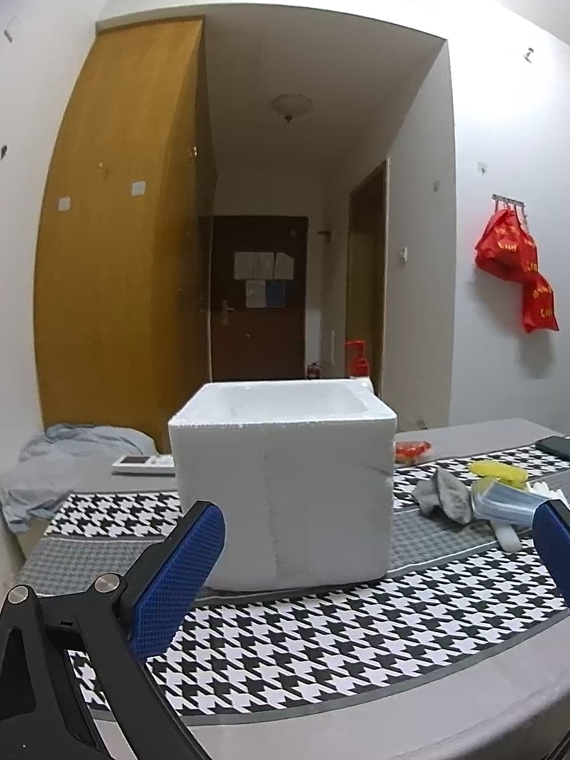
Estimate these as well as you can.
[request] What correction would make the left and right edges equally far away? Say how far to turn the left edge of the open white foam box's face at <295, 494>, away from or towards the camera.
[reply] Turn it 4° away from the camera.
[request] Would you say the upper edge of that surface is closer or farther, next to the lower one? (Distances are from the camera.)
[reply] Closer.
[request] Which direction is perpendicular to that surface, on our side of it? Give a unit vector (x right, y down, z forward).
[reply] (0.03, 0.17, -0.98)
